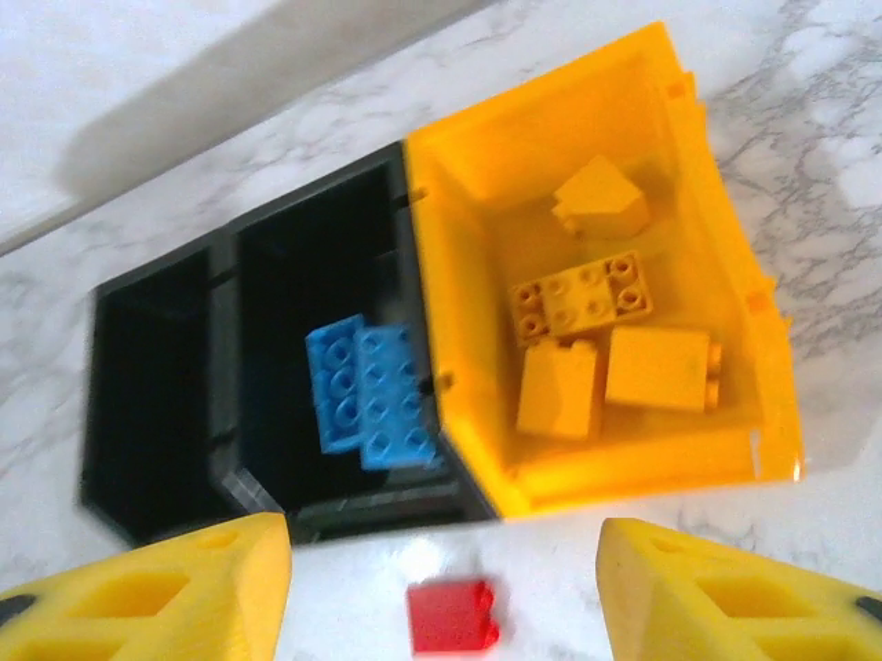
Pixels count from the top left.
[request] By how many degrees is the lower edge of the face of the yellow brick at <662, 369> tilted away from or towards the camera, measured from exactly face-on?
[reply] 11 degrees towards the camera
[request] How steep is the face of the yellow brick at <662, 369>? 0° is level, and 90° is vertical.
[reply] 1 degree
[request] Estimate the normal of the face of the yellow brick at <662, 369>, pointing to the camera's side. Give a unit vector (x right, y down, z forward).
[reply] (-0.45, -0.25, -0.86)
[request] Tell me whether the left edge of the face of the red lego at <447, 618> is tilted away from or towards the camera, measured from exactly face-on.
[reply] away from the camera
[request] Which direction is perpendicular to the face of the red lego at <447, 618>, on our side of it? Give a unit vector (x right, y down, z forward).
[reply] (-0.43, -0.21, -0.88)
